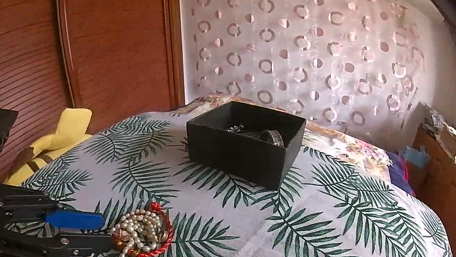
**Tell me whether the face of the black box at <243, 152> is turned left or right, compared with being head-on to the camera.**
left

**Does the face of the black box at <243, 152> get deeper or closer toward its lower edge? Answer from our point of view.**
deeper

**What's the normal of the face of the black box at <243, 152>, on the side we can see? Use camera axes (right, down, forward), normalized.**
x=-0.47, y=0.35, z=-0.81

